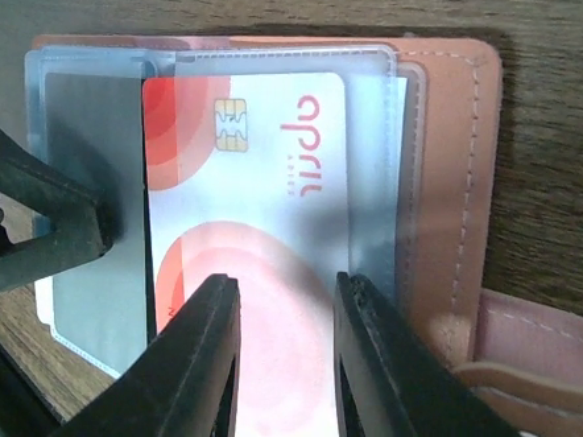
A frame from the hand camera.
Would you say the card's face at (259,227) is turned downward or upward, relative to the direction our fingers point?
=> up
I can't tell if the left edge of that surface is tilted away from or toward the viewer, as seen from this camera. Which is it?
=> away
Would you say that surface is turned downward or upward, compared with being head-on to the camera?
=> down
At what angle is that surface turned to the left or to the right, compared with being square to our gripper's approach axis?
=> 36 deg left
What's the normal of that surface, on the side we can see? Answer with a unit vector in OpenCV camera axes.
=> [-0.56, 0.23, -0.79]
